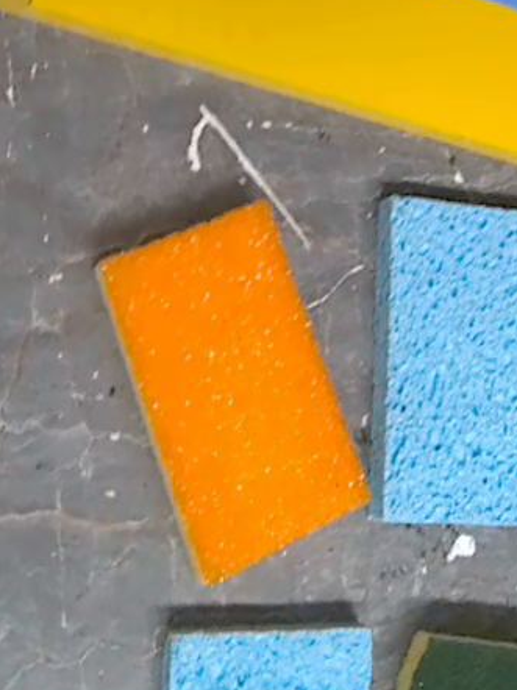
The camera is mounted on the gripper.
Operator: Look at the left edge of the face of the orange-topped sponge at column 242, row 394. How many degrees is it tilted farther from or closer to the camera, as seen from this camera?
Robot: 15 degrees closer to the camera
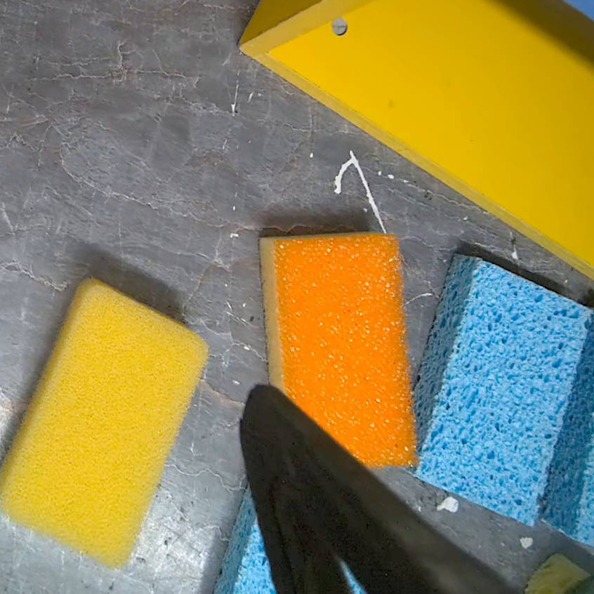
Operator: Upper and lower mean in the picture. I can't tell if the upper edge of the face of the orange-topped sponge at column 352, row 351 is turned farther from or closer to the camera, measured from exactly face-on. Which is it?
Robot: closer to the camera
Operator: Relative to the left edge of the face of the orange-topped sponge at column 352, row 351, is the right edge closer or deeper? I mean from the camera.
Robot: deeper
